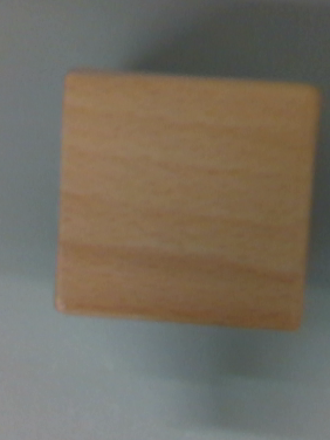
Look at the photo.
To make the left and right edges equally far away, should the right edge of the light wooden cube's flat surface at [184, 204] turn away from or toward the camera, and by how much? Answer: Turn it away from the camera by 4°
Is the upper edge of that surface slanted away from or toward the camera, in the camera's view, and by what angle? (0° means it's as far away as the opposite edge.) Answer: Toward by 4°
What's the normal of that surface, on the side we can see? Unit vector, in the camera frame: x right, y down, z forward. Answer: (-0.10, 0.10, -0.99)
